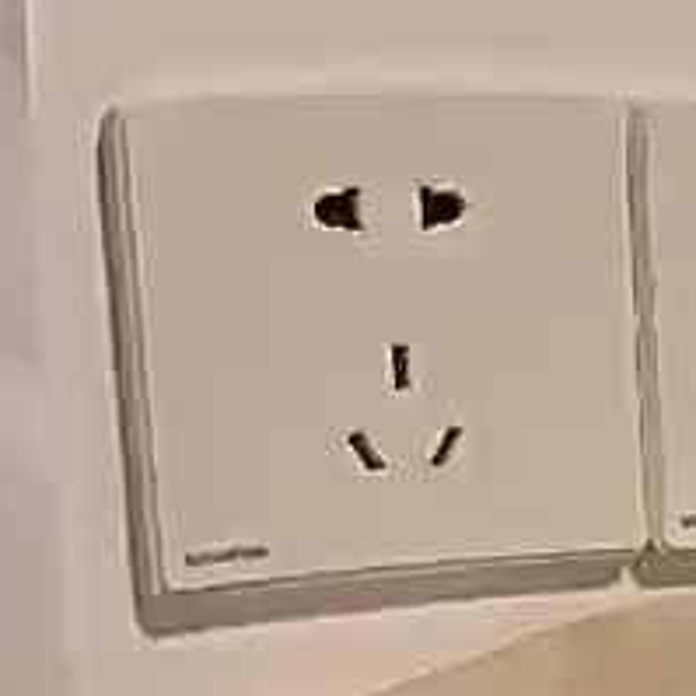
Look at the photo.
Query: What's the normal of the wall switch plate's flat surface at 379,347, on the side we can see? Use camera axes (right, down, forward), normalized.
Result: x=0.35, y=-0.12, z=-0.93
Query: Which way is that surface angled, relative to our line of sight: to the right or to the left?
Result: to the right
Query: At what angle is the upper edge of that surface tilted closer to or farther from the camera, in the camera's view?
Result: farther from the camera by 7°
